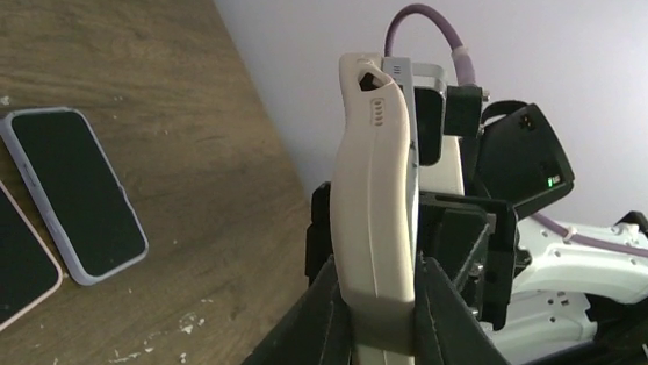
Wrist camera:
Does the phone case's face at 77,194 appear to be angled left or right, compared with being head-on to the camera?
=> right
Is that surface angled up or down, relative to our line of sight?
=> up
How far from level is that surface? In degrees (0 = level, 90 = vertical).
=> 1 deg
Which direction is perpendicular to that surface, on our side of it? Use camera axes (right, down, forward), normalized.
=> (0.83, -0.41, -0.37)
